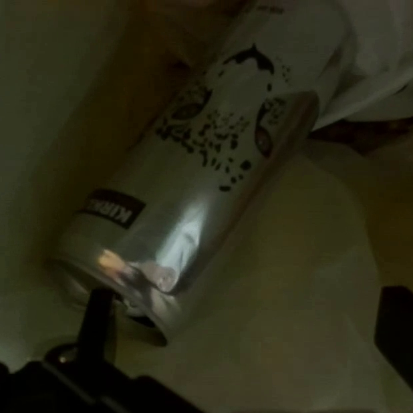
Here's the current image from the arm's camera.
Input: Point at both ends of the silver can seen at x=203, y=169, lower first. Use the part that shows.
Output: x=92, y=313 and x=331, y=4
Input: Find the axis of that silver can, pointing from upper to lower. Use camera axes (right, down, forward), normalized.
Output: [-0.55, 0.74, -0.40]
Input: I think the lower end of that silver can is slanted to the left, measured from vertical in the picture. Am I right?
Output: Yes
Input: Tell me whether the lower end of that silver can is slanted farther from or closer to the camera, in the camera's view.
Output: Closer
